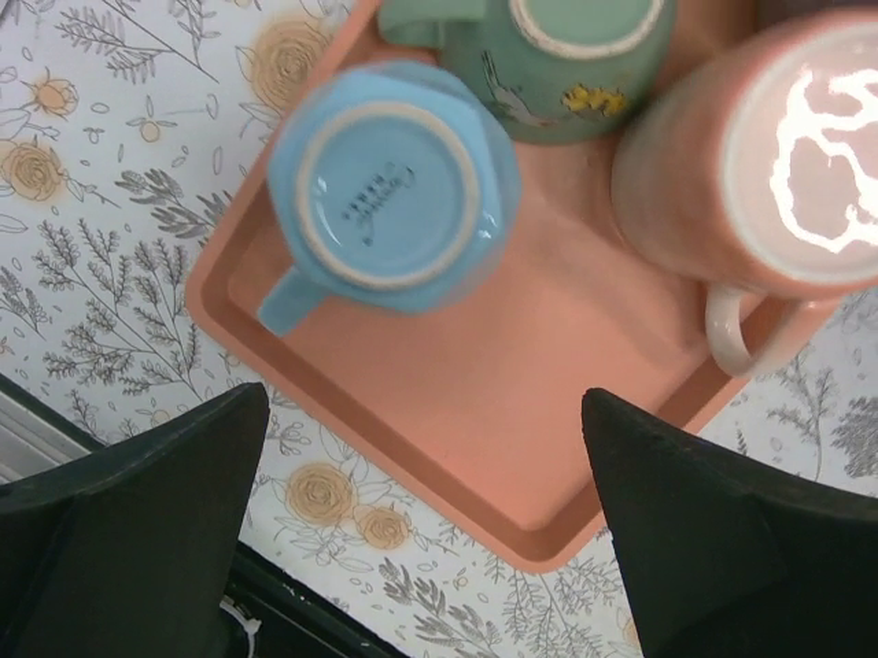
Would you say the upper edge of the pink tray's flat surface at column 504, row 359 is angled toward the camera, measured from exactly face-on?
yes

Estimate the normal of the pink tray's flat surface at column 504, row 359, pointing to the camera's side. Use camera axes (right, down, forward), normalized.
(-0.02, 0.24, -0.97)

